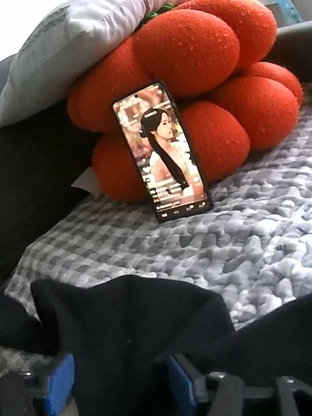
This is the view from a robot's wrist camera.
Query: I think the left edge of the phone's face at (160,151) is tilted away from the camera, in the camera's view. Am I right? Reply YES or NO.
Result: YES
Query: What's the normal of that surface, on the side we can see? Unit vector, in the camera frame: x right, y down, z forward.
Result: (-0.39, 0.28, -0.88)
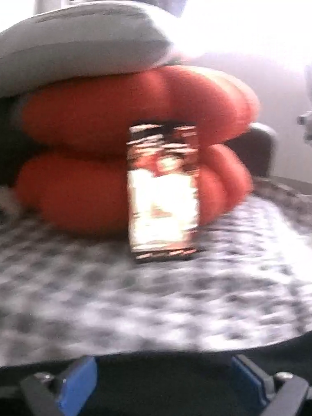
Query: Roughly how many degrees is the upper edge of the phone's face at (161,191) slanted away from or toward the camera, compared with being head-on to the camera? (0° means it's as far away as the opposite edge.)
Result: 0 degrees
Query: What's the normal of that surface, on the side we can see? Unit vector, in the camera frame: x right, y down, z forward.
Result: (0.20, 0.05, -0.98)
